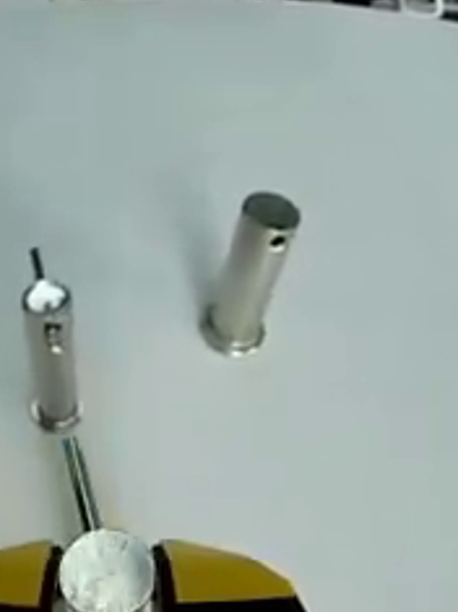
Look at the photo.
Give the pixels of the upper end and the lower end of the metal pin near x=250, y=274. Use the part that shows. x=272, y=194 and x=225, y=353
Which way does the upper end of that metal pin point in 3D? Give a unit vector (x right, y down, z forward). [0.19, -0.66, -0.73]
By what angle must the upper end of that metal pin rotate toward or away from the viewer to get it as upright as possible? turn it 2° toward the viewer
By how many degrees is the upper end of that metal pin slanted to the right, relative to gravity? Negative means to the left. -2
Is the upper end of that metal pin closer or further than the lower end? closer
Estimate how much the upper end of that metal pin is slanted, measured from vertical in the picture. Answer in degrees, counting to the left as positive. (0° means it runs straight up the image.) -16
